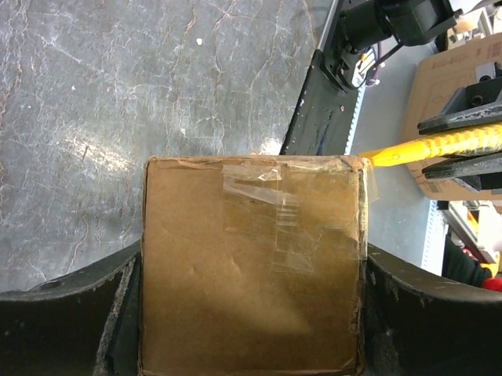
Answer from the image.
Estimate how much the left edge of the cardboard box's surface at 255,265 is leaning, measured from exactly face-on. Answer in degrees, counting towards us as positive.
1
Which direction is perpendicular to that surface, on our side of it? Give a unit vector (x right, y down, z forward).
x=0.00, y=-0.04, z=-1.00
